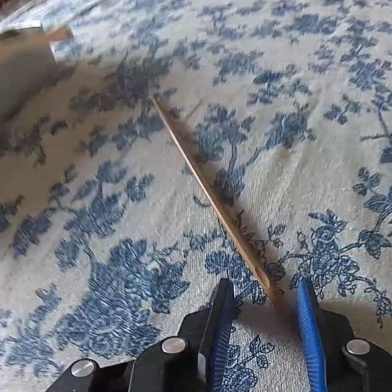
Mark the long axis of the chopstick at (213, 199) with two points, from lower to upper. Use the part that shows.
(278, 301) and (152, 95)
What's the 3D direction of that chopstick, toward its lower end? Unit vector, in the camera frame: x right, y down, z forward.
(0.41, 0.71, -0.57)
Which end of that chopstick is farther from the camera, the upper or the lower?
The upper end.
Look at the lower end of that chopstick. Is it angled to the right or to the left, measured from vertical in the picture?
Right.
